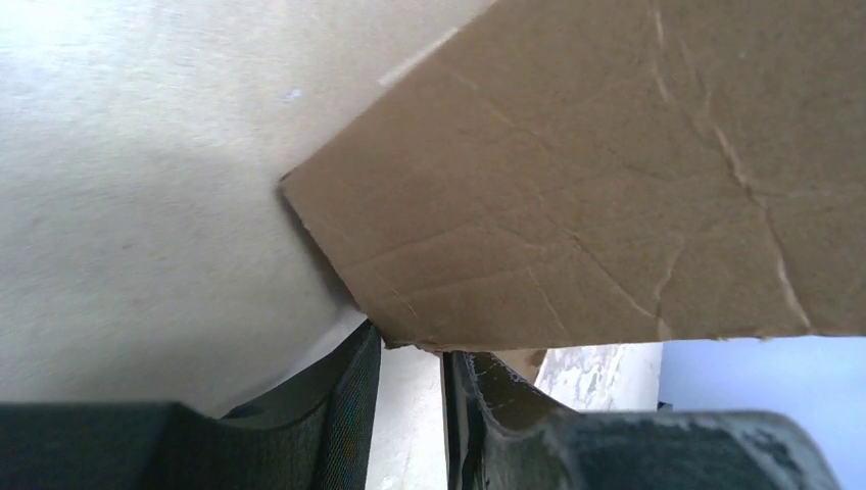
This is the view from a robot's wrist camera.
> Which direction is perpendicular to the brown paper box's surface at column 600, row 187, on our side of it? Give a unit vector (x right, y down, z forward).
x=-0.58, y=0.53, z=-0.62
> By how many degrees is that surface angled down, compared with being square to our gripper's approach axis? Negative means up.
-7
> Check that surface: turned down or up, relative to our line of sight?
Down.
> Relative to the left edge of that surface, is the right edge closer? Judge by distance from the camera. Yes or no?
Yes.
